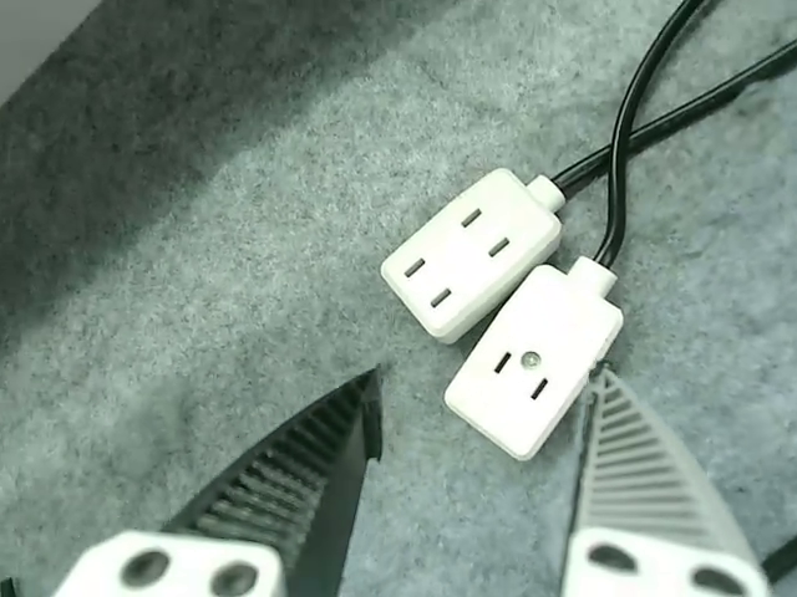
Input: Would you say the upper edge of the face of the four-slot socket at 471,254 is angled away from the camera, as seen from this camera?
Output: Yes.
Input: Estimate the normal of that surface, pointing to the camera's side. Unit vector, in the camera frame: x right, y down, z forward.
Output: (-0.24, -0.19, -0.95)
